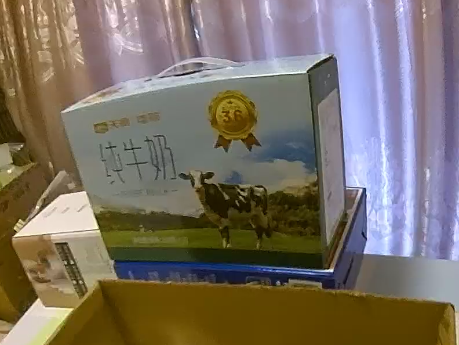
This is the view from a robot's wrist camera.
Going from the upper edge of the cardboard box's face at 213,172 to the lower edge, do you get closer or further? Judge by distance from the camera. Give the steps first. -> Normal (right, down, forward): (-0.37, 0.37, -0.85)
Result: Further.
